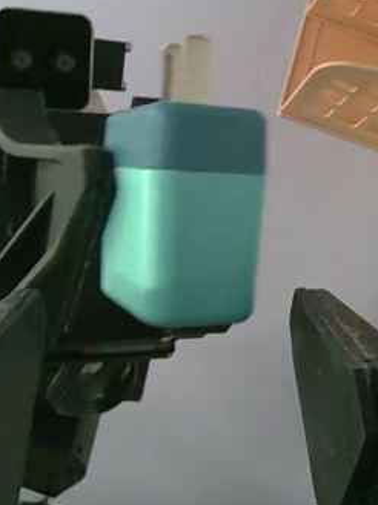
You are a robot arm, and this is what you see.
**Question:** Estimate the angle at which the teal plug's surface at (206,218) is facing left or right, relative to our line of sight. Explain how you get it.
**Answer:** Normal (right, down, forward): (0.33, 0.13, -0.94)
Result: right by 21°

